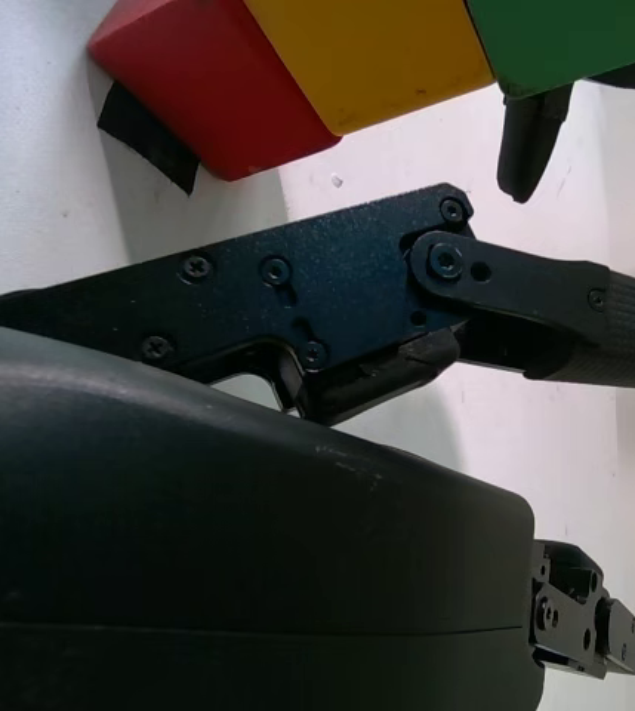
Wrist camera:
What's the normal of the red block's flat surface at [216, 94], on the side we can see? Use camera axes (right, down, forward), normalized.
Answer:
(-0.24, 0.83, -0.50)
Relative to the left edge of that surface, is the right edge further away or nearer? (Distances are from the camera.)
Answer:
Nearer
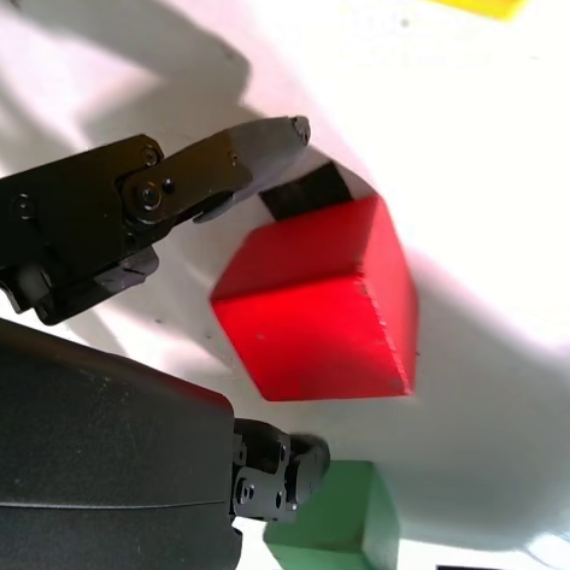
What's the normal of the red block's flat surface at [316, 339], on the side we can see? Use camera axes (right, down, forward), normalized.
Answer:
(-0.22, 0.58, -0.78)
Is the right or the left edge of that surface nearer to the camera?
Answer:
Right
